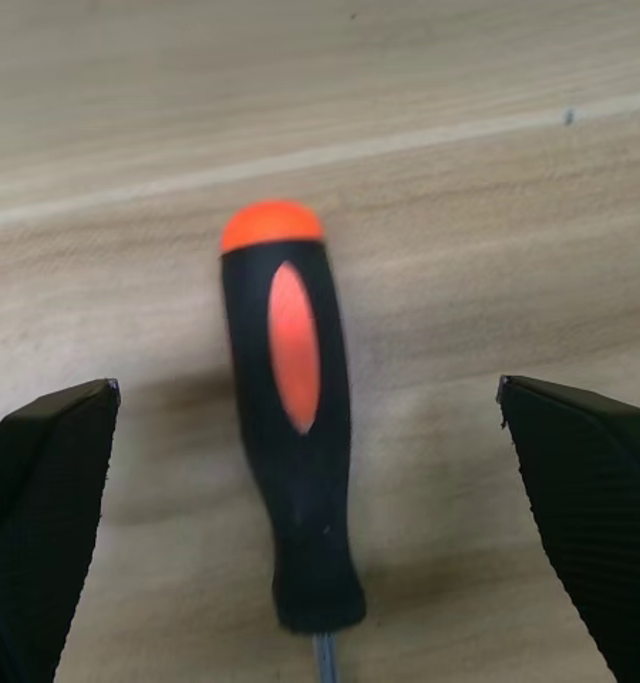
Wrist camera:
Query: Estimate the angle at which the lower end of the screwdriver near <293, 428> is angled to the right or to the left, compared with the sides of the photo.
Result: 8° to the right
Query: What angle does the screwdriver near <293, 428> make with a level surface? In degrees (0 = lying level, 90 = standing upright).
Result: 7°
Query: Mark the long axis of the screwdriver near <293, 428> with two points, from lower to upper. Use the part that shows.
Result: <331, 681> and <259, 202>
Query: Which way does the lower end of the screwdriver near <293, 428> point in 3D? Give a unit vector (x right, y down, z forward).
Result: (0.15, 0.99, -0.01)
